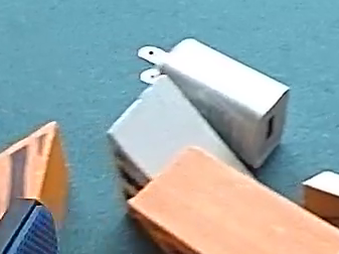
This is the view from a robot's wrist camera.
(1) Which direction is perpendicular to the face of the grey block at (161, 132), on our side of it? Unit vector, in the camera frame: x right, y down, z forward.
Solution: [0.53, -0.23, -0.82]
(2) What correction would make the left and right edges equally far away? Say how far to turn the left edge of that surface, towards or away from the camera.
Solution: Turn it 32 degrees away from the camera.
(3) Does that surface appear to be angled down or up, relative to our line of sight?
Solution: Up.
